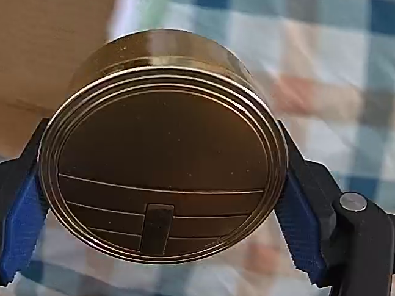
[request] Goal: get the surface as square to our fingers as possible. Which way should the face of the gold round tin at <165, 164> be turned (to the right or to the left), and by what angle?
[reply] Turn it 2° to the right.
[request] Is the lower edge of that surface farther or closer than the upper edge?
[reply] Farther.
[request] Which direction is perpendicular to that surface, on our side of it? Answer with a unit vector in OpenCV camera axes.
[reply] (0.06, 0.51, -0.86)
